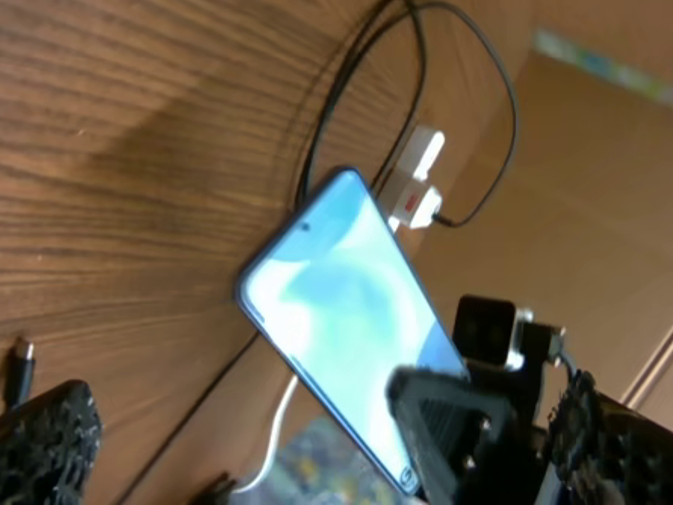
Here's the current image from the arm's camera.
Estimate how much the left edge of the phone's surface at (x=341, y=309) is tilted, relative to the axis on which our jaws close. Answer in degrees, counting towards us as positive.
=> 43
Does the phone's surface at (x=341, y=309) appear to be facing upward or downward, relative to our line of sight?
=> Down
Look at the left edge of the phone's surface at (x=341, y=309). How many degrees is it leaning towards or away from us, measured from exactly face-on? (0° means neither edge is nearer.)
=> 45° towards
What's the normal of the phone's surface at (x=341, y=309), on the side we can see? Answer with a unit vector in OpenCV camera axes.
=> x=0.69, y=0.09, z=-0.72
